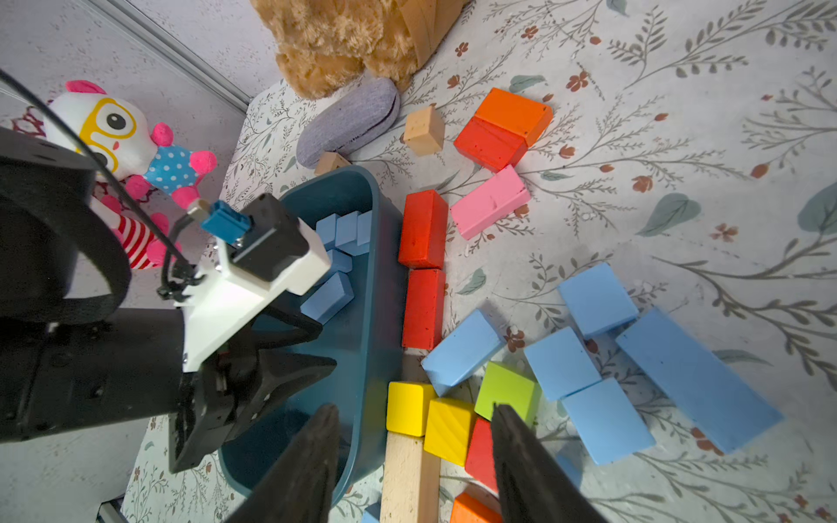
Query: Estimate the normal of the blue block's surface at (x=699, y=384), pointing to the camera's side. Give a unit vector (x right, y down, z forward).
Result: (-0.49, -0.30, -0.82)
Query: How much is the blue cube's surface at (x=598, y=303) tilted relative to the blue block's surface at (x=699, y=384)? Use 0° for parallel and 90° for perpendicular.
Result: 1°
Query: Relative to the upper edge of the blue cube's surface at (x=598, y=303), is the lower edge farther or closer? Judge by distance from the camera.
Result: closer
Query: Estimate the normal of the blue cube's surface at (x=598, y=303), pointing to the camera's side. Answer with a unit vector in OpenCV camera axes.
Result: (-0.50, -0.28, -0.82)
